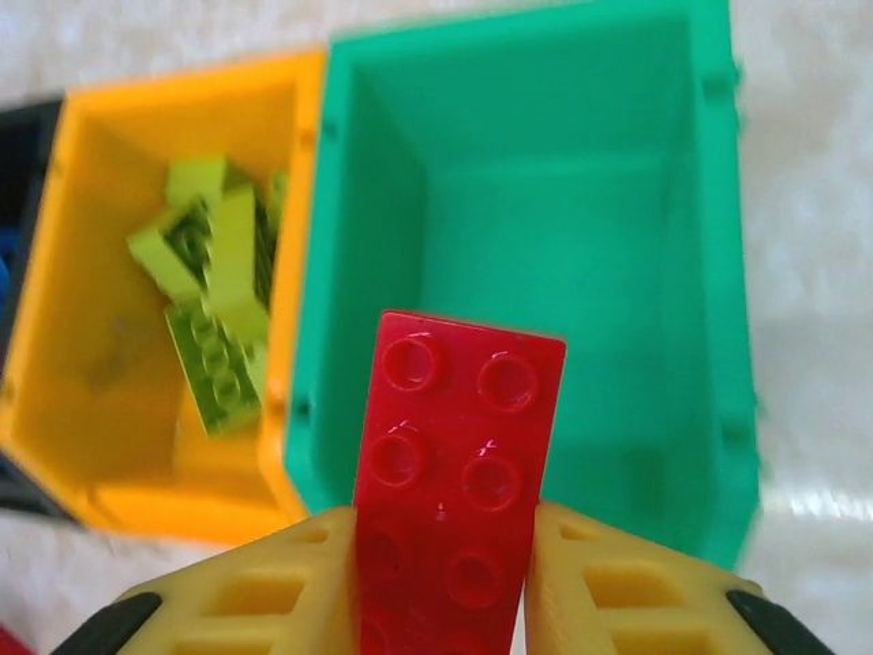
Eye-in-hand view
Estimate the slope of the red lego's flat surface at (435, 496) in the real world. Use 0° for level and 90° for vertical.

16 degrees

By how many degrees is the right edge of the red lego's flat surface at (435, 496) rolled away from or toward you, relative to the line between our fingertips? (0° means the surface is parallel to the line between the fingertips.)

8 degrees toward

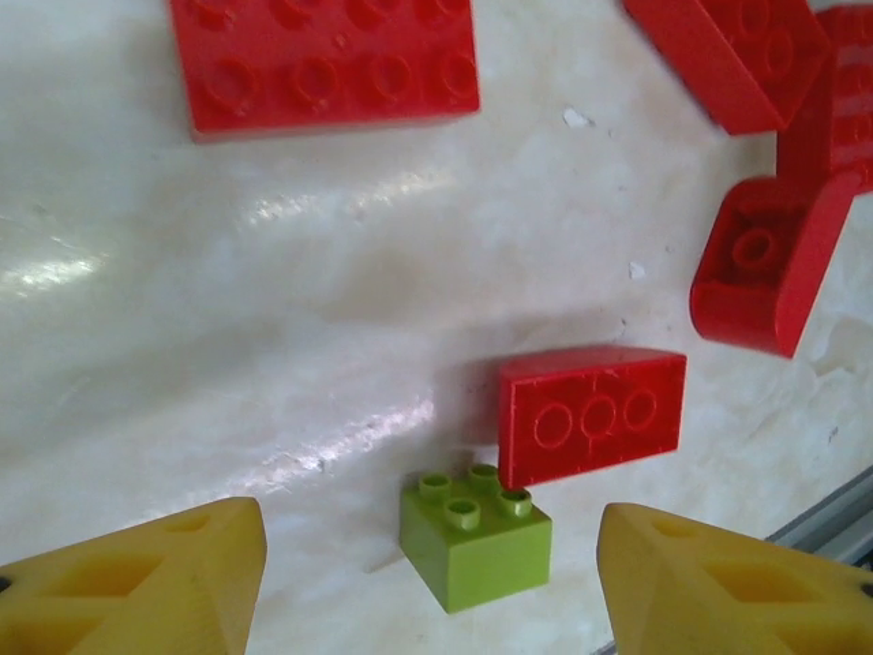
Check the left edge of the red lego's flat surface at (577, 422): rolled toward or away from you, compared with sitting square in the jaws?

toward

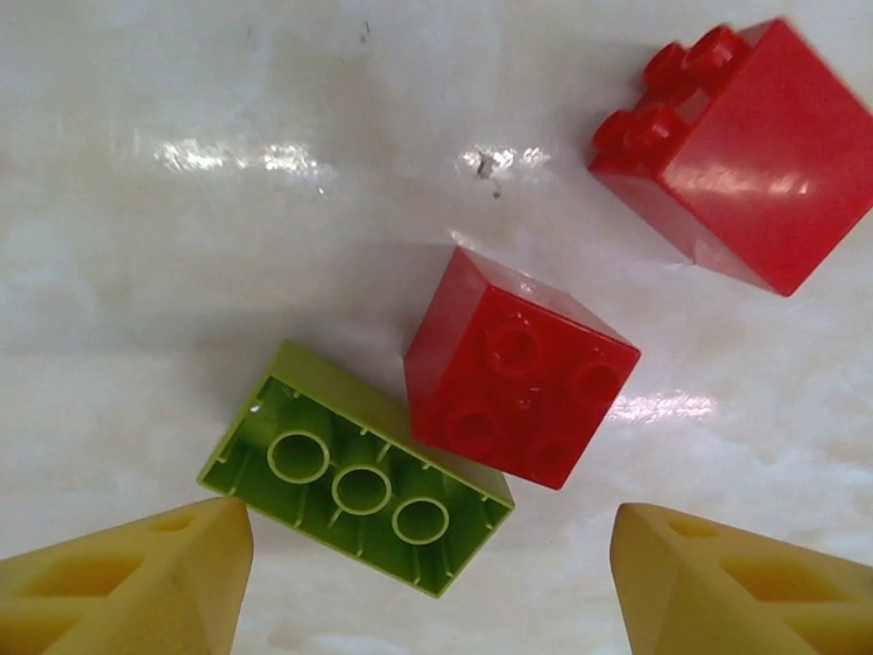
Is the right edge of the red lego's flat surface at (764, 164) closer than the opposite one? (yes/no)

no

